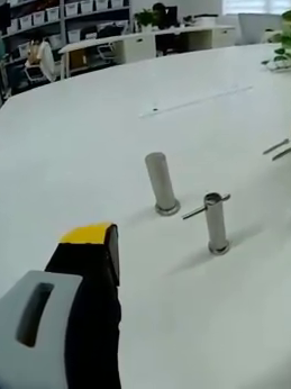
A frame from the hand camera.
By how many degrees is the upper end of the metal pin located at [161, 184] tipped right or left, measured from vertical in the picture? 14 degrees left
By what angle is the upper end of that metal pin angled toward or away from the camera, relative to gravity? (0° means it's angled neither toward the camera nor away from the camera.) 2 degrees away from the camera
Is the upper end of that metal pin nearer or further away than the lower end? Nearer
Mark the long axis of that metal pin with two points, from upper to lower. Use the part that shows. [154, 152] and [169, 215]
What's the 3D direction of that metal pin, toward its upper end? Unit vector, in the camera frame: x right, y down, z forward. (-0.23, -0.75, -0.62)
